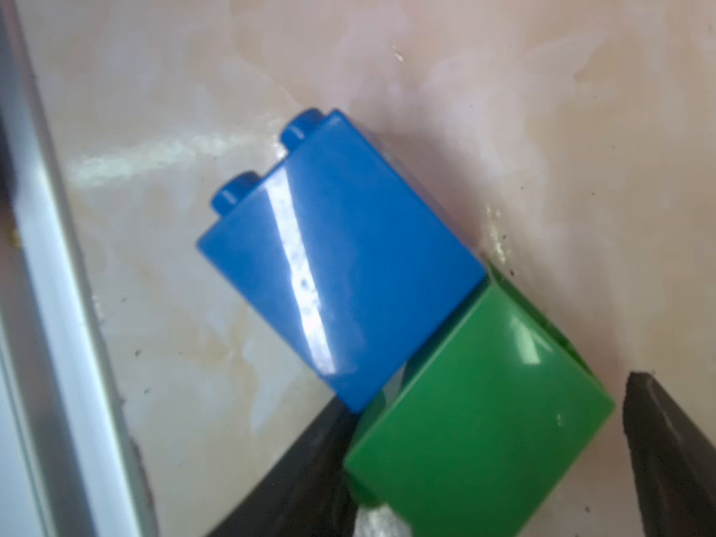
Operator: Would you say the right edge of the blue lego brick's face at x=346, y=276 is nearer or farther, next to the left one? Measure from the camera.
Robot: nearer
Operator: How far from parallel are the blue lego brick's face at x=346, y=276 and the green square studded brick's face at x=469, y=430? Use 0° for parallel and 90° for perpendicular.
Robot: 1°
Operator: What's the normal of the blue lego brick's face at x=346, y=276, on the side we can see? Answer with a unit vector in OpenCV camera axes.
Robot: (-0.20, 0.22, -0.96)
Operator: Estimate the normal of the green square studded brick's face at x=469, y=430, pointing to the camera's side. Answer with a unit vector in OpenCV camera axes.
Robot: (-0.19, 0.22, -0.96)
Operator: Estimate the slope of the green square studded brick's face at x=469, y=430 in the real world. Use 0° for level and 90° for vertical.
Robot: 3°
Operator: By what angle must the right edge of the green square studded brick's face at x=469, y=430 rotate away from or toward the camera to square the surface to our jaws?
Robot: turn it 8° toward the camera
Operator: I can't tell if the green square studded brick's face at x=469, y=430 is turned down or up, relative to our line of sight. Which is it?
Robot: down
